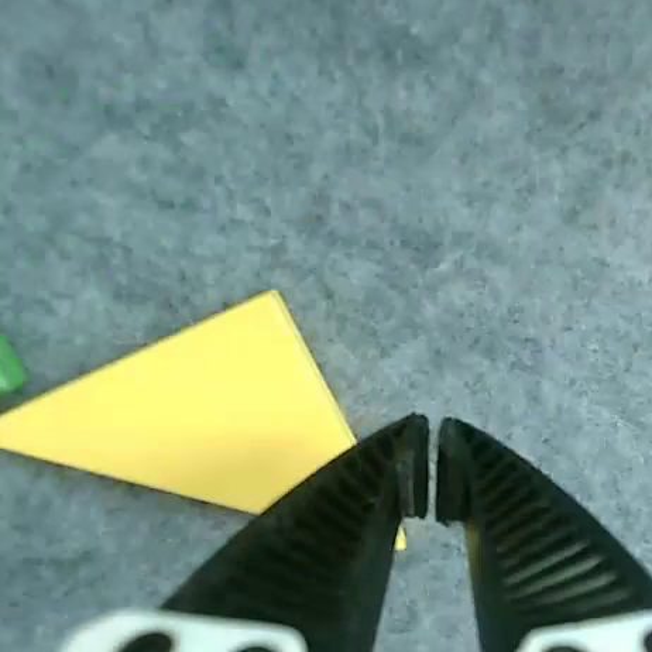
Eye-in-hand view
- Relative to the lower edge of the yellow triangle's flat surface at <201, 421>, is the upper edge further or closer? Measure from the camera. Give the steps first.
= Normal (right, down, forward): [-0.03, 0.21, -0.98]
Result: Closer
